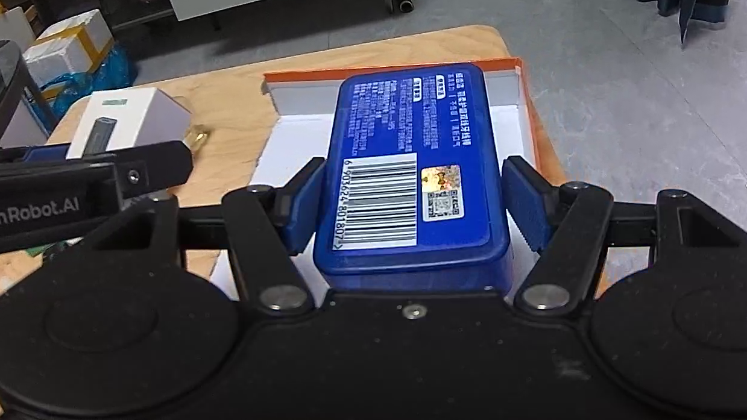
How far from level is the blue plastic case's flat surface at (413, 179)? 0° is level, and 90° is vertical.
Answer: 1 degree
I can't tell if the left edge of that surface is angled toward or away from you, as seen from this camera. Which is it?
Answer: away
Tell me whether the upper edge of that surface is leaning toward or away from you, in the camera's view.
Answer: away
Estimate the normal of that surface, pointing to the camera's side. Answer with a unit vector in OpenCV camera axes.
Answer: [-0.21, -0.56, -0.81]
